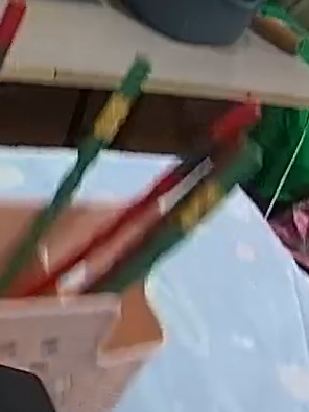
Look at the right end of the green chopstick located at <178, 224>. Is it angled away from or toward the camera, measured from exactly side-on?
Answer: toward the camera
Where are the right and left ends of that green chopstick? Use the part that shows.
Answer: <255, 146> and <98, 298>
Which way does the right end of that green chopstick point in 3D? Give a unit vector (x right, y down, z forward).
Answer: [0.71, -0.67, -0.19]
